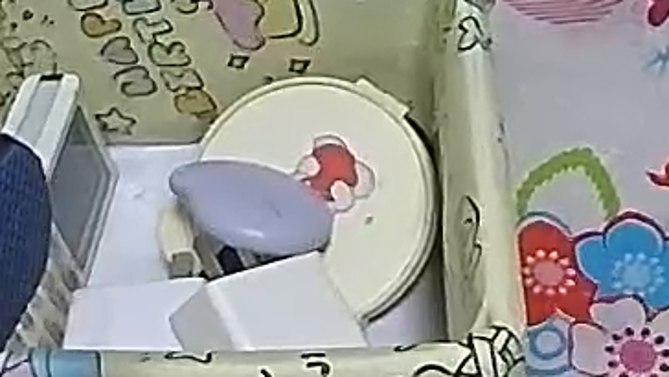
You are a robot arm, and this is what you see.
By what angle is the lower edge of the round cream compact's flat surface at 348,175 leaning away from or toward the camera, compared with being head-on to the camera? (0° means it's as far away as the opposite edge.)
toward by 16°
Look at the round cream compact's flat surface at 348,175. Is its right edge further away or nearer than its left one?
nearer
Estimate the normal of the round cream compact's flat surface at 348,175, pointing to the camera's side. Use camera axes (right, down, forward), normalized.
[-0.25, -0.25, -0.93]
